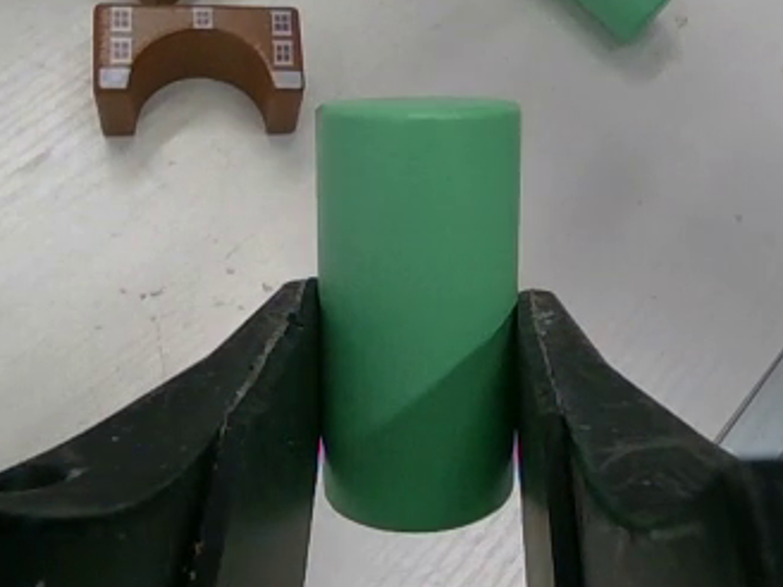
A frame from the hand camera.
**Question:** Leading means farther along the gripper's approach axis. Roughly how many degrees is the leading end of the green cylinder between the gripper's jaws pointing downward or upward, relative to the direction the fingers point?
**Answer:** up by 50°

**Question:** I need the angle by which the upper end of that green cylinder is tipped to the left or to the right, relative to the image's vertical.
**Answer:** left by 1°

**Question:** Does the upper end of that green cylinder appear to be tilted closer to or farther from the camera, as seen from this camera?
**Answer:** closer

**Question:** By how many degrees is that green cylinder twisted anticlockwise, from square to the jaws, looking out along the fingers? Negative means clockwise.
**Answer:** 1

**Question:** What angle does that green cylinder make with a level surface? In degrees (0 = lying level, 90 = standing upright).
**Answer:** 31°

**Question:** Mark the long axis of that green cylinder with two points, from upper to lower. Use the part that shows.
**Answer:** (415,99) and (425,529)

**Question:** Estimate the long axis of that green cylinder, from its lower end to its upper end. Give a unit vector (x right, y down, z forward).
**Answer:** x=-0.03, y=-0.96, z=-0.28

